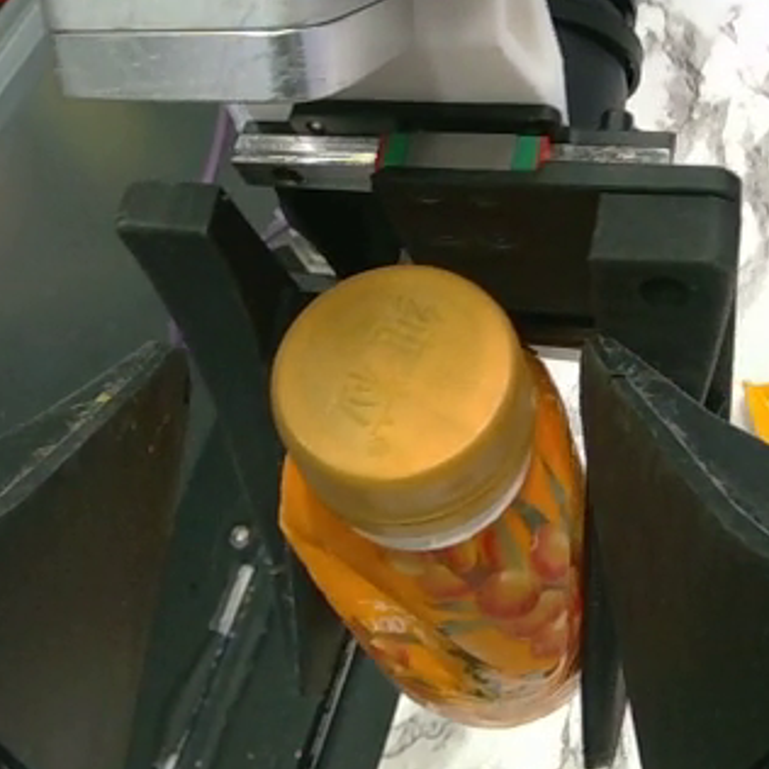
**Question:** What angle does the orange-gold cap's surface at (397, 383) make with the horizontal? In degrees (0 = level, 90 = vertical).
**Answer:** 5 degrees

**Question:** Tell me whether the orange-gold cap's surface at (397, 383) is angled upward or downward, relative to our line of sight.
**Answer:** Upward

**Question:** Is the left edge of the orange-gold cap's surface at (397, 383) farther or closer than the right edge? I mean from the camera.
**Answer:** Farther

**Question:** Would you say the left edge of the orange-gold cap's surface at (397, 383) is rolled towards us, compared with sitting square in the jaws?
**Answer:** No

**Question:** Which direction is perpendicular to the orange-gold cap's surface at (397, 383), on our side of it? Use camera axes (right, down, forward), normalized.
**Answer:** x=-0.27, y=-0.43, z=-0.86

